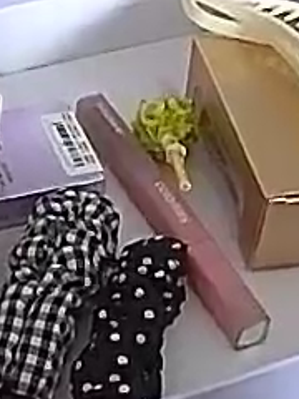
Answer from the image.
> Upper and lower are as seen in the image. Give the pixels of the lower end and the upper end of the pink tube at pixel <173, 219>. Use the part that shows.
<262, 341> and <82, 99>
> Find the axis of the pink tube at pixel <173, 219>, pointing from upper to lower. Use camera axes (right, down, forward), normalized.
[0.48, 0.63, -0.61]
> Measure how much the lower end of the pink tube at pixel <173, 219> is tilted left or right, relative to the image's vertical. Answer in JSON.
{"direction": "right", "degrees": 37}
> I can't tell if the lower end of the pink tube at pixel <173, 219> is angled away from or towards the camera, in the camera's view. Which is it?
towards
